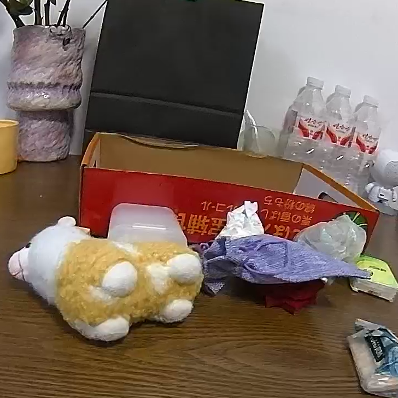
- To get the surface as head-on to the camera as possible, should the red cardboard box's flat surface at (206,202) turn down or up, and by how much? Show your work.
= Normal (right, down, forward): [0.16, 0.34, -0.93]
Result: Turn it up by 21°
